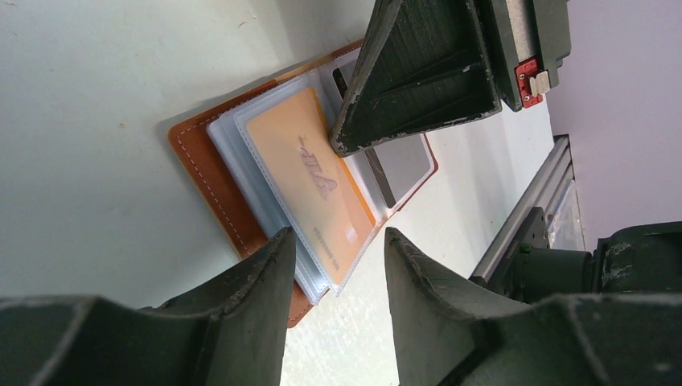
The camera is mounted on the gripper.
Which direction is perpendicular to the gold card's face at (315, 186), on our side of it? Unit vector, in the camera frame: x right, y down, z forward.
(0.72, -0.08, -0.69)
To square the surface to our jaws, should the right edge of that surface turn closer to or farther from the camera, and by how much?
turn it closer to the camera by 46 degrees
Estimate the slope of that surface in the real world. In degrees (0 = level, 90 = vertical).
3 degrees
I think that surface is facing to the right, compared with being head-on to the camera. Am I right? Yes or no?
yes
